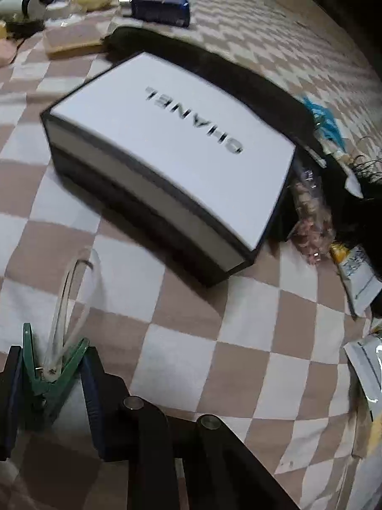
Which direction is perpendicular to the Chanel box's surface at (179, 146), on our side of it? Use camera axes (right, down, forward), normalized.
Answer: (0.33, -0.29, -0.90)
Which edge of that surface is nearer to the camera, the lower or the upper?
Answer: The lower edge
